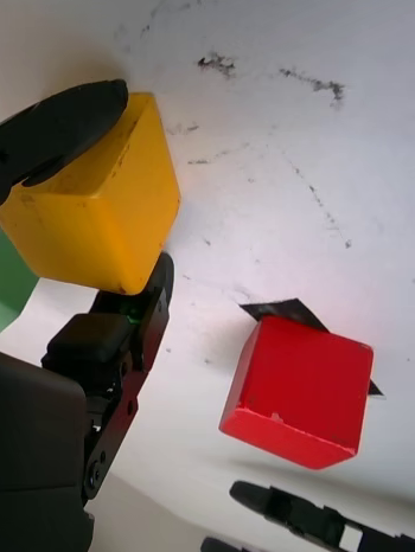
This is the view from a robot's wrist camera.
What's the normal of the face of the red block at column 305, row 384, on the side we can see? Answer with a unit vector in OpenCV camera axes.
(0.14, -0.50, -0.85)
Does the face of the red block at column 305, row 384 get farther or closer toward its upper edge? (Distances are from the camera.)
Farther
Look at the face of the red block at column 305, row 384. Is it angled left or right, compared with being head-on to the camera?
Right
